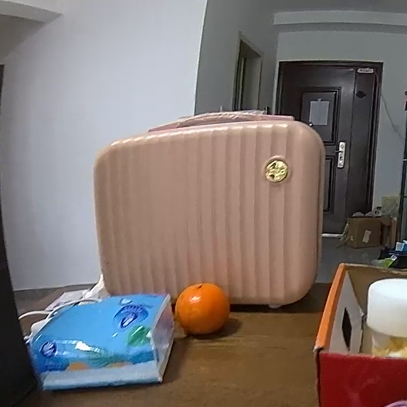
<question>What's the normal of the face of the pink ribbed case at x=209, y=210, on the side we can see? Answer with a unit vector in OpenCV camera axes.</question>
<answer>x=-0.33, y=0.11, z=-0.94</answer>
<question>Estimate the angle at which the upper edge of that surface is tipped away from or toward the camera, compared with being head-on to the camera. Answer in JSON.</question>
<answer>{"direction": "toward", "degrees": 8}</answer>
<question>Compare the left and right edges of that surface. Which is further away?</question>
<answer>Left</answer>
